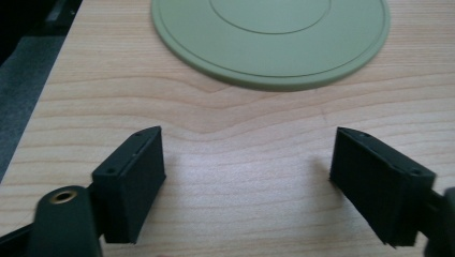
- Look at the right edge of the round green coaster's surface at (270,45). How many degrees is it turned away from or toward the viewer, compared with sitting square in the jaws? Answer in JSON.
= {"direction": "none", "degrees": 0}
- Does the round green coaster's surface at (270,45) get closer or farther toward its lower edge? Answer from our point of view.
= closer
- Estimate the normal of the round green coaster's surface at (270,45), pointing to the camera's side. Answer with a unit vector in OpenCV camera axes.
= [0.00, -0.47, -0.88]
